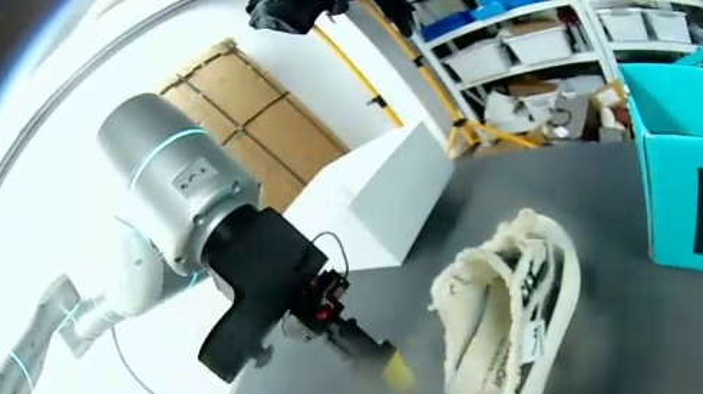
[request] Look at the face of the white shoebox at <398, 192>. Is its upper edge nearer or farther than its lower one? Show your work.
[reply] Normal (right, down, forward): (0.60, -0.23, -0.77)
Result: farther
